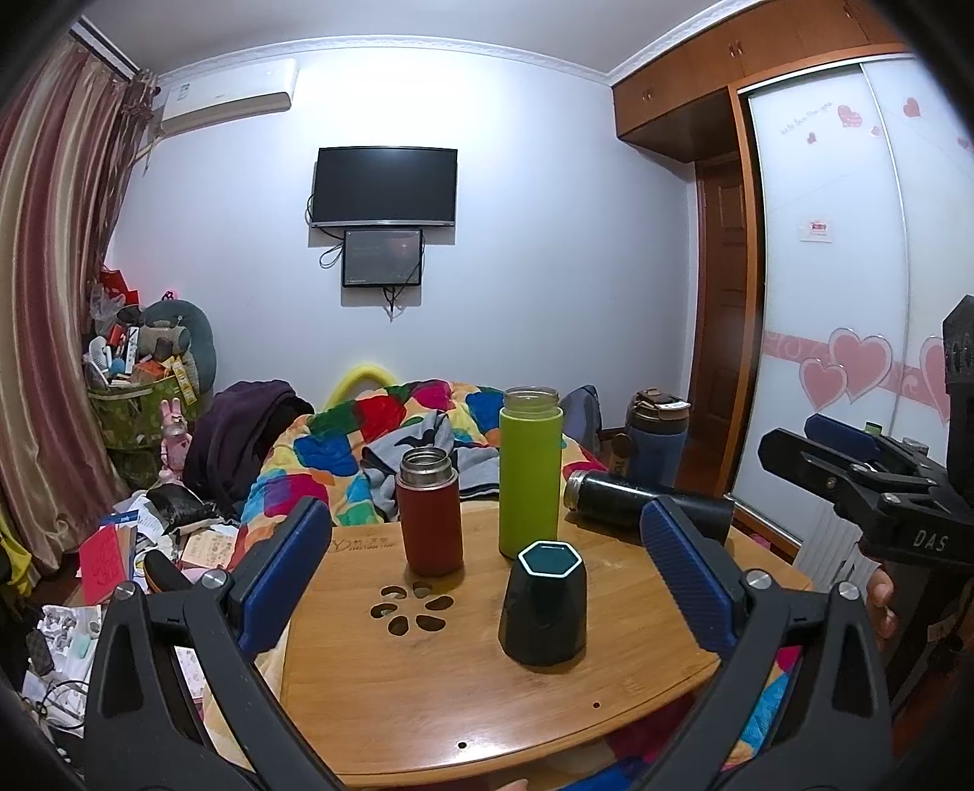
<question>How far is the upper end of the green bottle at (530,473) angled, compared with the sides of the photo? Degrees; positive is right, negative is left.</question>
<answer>1</answer>
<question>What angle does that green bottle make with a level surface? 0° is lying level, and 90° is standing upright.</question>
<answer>89°.</answer>
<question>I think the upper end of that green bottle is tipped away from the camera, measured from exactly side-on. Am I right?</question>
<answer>No.</answer>
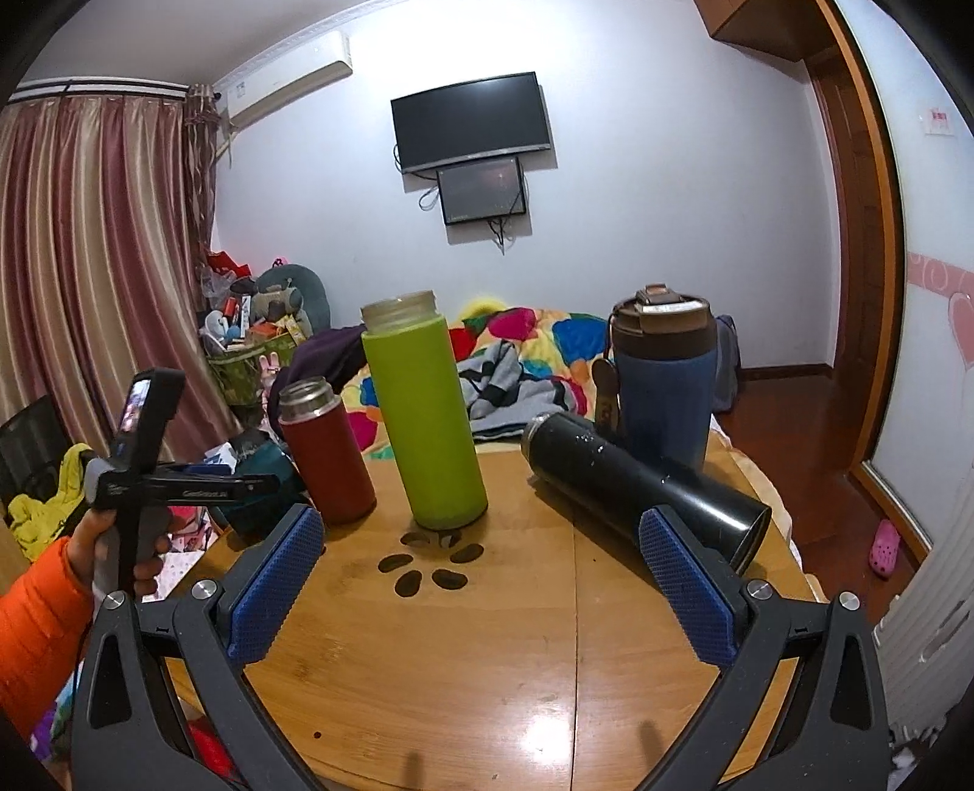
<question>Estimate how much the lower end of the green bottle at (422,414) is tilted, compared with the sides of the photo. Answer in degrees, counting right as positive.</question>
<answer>12</answer>
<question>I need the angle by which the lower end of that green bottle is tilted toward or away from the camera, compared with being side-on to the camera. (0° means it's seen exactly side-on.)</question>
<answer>Away from the camera by 24°.</answer>
